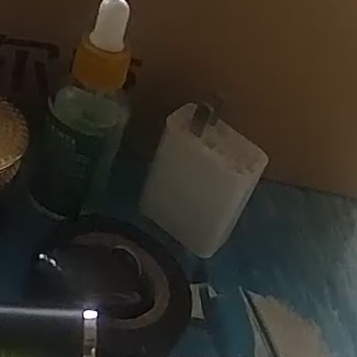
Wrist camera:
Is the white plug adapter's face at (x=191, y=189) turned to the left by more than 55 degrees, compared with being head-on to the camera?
Nope

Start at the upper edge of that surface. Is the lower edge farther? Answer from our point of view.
Yep

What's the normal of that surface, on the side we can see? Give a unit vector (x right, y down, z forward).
[-0.48, 0.40, -0.78]

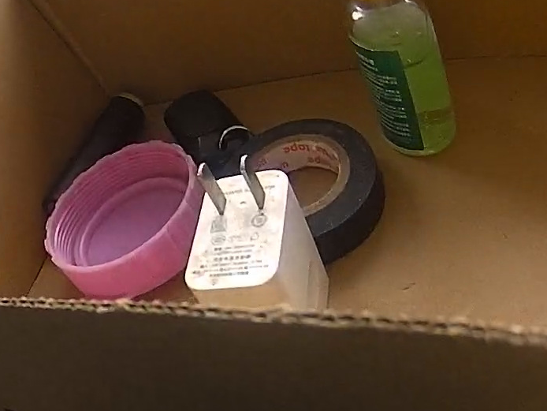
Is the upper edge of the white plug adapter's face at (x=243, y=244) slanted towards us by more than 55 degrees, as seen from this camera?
Nope

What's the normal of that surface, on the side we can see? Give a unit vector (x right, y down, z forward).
[-0.31, -0.70, -0.64]

